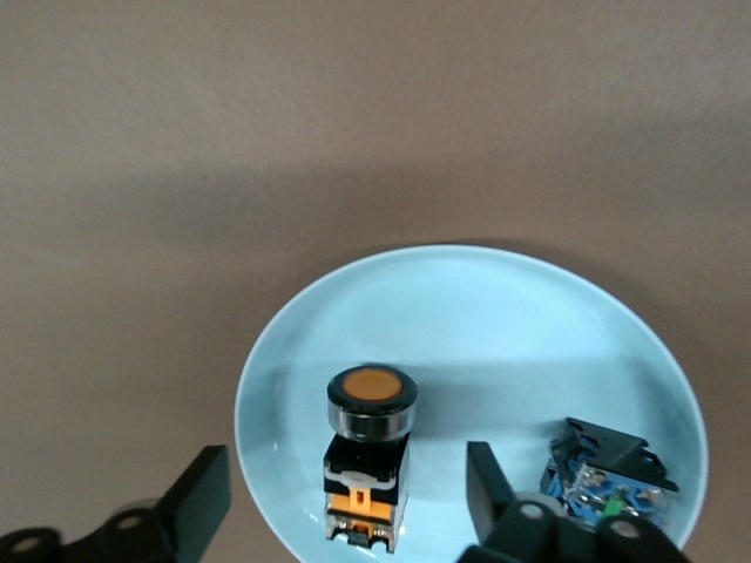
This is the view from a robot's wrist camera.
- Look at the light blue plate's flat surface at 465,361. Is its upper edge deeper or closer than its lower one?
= closer
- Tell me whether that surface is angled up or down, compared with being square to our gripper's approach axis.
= down
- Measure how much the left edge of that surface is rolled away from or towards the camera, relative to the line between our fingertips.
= 12 degrees away
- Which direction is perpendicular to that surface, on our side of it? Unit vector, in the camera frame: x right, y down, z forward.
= [-0.21, 0.32, -0.93]
